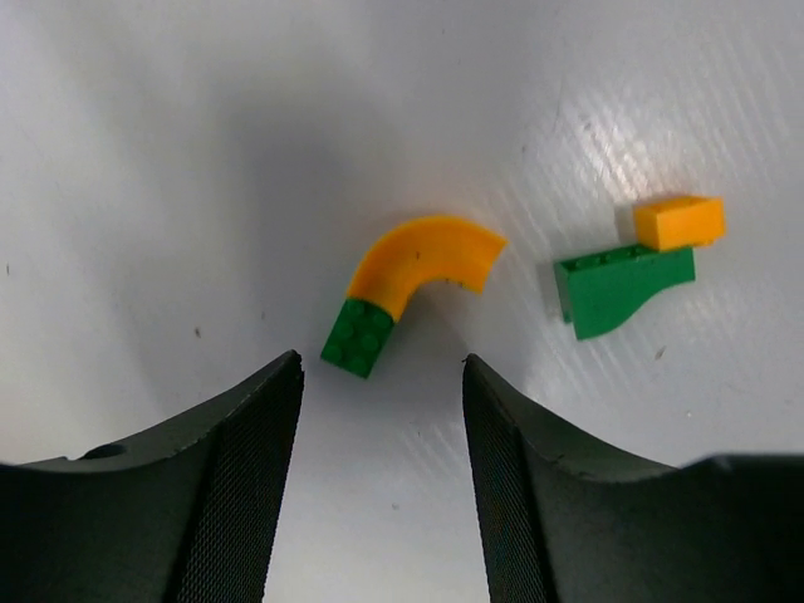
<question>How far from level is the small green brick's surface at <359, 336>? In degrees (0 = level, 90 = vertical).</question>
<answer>2 degrees.</answer>
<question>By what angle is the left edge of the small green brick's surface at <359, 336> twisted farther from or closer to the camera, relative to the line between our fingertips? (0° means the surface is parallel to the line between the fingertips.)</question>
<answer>Farther by 3 degrees.</answer>
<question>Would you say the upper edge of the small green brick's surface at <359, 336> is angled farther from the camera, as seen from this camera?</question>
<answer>No.</answer>
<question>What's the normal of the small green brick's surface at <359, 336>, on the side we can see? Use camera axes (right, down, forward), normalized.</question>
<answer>x=-0.06, y=0.25, z=-0.97</answer>
